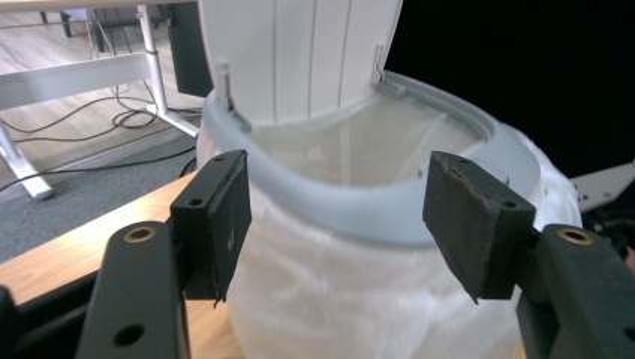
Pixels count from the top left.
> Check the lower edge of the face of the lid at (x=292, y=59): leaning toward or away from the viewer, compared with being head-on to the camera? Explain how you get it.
Normal (right, down, forward): (0.60, 0.50, -0.62)
Result: away
